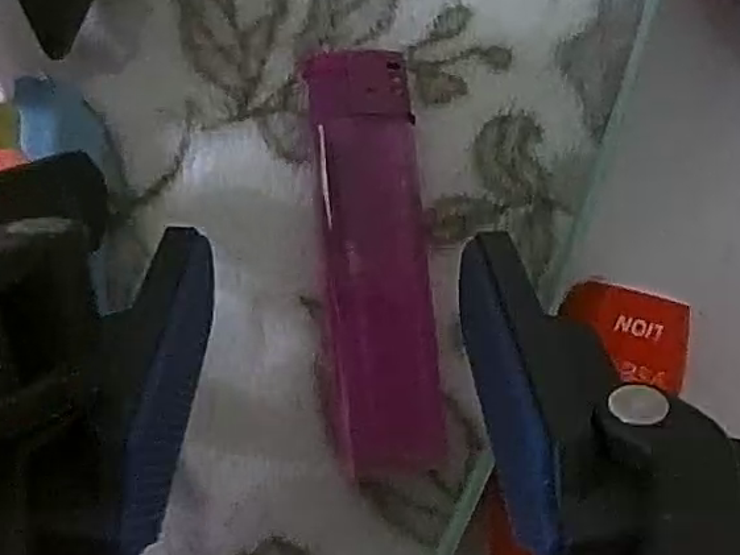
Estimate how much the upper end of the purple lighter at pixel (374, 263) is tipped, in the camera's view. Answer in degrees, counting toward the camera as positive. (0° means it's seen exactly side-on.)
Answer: -4
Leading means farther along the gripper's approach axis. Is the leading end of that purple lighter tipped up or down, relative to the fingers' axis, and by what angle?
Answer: up by 55 degrees
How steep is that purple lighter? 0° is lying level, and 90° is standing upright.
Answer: 2 degrees
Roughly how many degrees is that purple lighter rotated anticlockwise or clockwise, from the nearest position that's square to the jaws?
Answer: anticlockwise by 5 degrees
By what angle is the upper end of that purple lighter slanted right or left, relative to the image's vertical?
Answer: left by 4 degrees
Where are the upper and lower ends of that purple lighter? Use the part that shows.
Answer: (357, 48) and (390, 476)
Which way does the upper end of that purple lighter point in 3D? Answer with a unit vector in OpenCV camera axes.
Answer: (-0.08, -1.00, 0.05)
